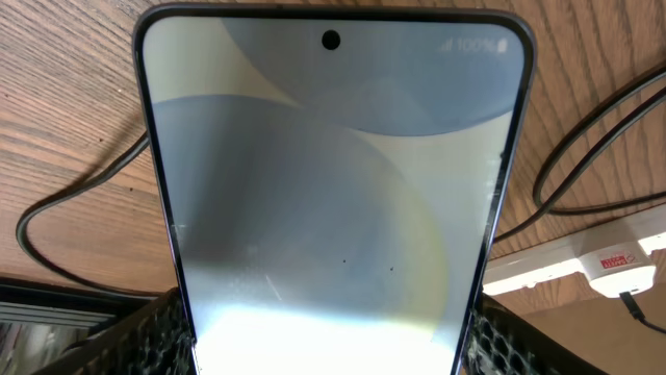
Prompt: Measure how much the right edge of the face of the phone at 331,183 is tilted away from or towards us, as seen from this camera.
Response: Towards us by 4 degrees.

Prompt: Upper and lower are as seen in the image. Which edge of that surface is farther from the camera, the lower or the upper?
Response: The lower edge.

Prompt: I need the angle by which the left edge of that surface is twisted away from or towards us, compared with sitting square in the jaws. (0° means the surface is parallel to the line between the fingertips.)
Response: Away from us by 3 degrees.

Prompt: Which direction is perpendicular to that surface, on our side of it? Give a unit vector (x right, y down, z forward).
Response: x=-0.06, y=0.43, z=-0.90

